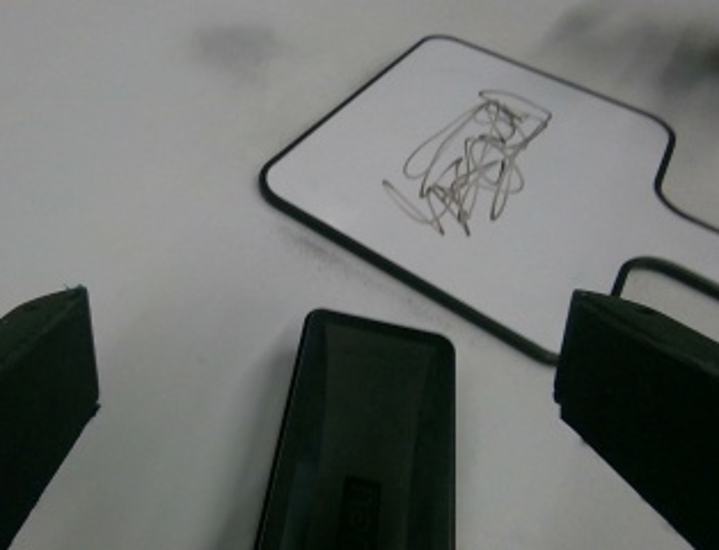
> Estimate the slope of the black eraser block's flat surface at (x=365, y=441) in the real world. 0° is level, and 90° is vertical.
2 degrees
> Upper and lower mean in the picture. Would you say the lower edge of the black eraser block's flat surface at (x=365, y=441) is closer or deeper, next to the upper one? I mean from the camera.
closer
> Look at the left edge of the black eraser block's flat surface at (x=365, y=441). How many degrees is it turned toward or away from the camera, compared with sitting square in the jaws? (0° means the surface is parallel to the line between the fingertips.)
toward by 5 degrees
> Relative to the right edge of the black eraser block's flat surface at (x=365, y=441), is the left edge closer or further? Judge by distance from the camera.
closer
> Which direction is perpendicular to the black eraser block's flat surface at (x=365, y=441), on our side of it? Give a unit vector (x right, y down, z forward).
[0.21, -0.59, -0.78]
